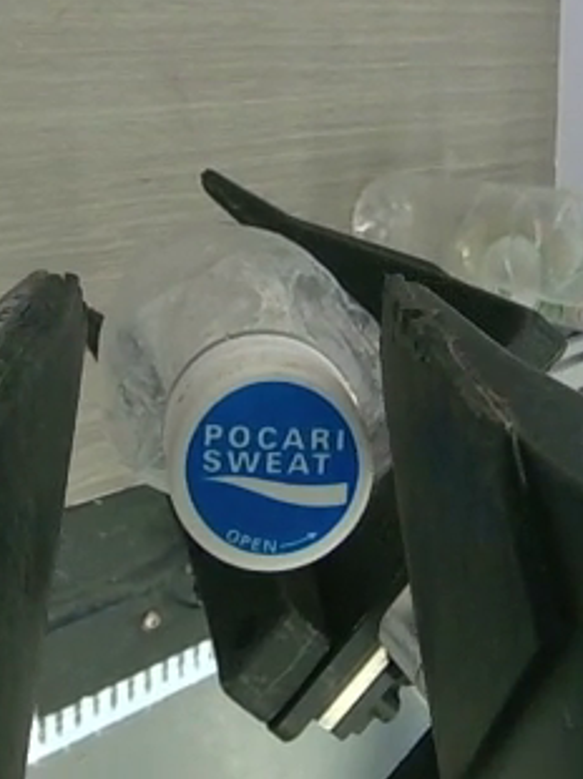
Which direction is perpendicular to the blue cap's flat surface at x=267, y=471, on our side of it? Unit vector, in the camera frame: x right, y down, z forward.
[0.04, 0.16, -0.99]
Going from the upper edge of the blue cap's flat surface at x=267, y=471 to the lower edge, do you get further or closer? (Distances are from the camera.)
Further.
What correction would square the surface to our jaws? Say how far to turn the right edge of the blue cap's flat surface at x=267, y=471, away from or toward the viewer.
Turn it 1 degree away from the viewer.
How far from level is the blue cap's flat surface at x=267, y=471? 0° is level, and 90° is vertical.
41 degrees.
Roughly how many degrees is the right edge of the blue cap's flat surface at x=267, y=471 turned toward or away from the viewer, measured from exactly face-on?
1 degree away.
